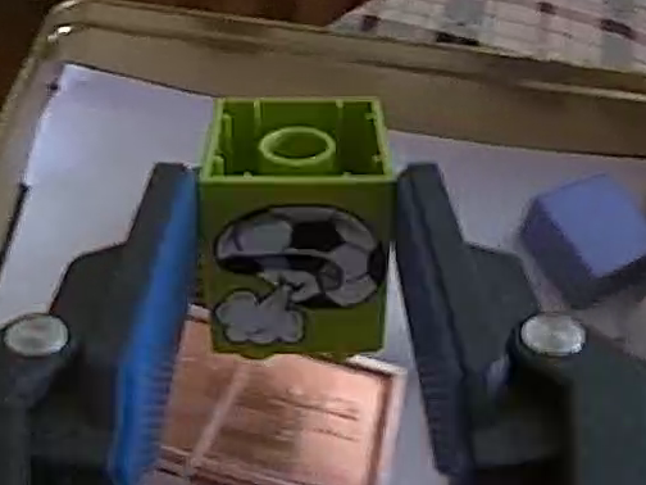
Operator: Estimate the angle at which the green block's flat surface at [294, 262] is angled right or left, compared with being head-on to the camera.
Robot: 2 degrees left
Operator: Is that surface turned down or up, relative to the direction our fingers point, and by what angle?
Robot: 2 degrees down
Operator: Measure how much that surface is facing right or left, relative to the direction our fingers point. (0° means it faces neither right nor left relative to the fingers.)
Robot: 2 degrees left
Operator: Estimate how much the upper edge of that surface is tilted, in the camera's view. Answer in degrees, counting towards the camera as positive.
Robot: 37
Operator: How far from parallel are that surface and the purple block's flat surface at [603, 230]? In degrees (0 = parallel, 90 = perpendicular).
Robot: 72 degrees
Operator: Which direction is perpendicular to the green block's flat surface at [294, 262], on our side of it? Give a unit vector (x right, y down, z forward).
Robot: [0.00, 0.59, -0.81]
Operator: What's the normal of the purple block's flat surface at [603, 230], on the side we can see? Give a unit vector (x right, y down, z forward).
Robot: [0.16, -0.58, -0.79]
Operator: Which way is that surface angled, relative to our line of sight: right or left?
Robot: right
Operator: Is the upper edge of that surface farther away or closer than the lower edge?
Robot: farther away
